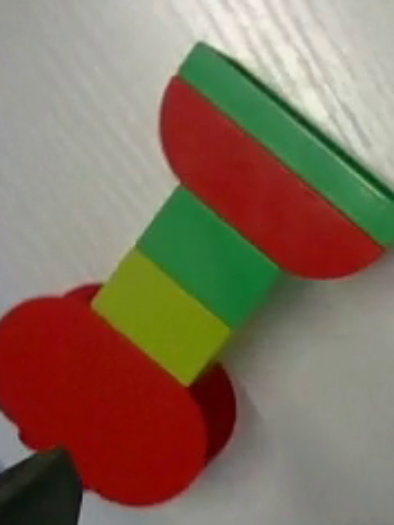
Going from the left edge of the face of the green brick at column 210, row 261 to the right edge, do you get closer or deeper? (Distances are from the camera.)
Closer.
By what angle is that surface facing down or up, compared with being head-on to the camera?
6 deg down.
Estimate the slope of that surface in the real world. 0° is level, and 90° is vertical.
1 deg.
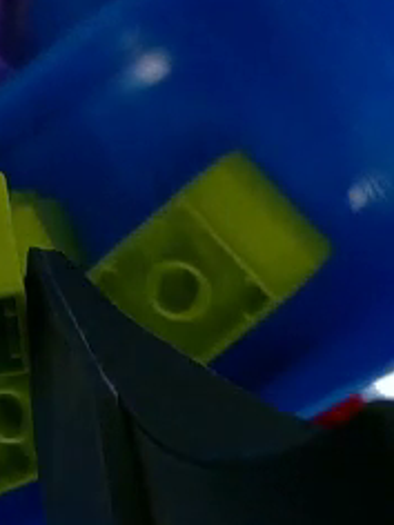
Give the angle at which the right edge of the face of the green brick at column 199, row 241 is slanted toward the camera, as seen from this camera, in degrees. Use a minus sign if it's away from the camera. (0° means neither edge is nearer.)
5
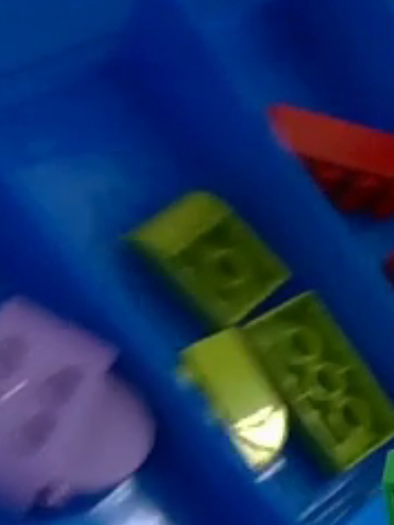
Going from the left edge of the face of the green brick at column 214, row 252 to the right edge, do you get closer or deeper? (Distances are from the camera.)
Deeper.
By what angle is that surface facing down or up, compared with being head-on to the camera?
21 deg up.
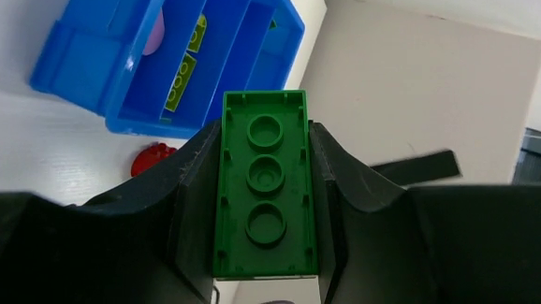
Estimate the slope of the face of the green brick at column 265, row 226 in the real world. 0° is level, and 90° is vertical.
87 deg.
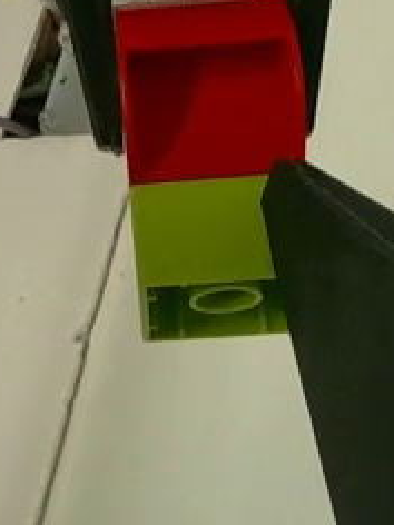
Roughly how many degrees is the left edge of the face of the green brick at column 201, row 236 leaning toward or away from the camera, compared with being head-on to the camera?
0 deg.
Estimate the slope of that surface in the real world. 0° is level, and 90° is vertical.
33 deg.
